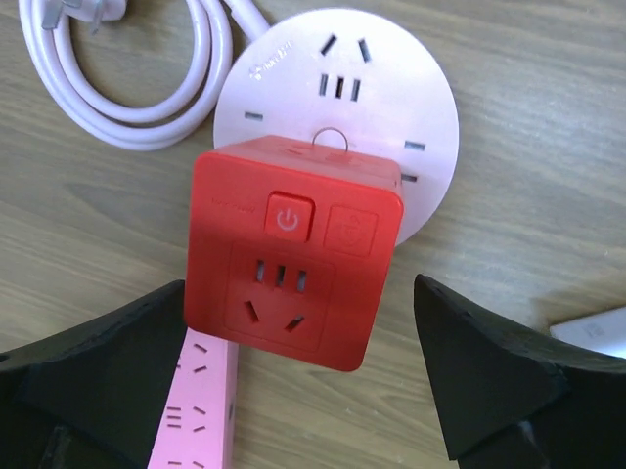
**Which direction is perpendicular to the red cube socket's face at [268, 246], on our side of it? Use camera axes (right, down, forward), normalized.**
(-0.17, 0.33, -0.93)

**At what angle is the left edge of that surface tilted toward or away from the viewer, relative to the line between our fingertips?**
9° away.

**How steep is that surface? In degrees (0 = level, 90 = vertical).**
2°.

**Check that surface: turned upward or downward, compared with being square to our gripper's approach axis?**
Up.

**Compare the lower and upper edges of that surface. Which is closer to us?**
Upper.

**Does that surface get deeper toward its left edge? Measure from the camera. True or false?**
True.

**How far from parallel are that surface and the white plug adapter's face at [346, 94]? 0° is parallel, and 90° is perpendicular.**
2°.

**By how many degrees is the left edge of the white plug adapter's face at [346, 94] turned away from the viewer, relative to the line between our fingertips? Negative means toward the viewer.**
10

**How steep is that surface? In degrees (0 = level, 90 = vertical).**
0°.

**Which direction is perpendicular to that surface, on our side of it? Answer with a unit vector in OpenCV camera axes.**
(-0.18, 0.31, -0.93)

